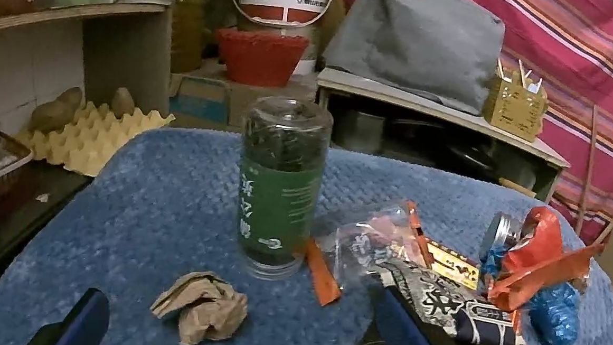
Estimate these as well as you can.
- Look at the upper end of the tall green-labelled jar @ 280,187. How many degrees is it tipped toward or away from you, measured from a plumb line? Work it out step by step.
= Ends: upper 289,97; lower 268,278
Axis, lower to upper (right, down, forward): x=0.14, y=-0.89, z=-0.44
Up: x=0.19, y=-0.88, z=-0.44
Result: 0°
